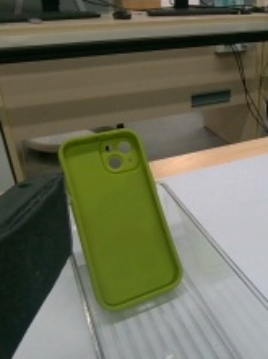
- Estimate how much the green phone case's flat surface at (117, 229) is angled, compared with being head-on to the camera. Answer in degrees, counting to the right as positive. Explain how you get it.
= Normal (right, down, forward): [0.16, -0.28, -0.95]
Result: 6
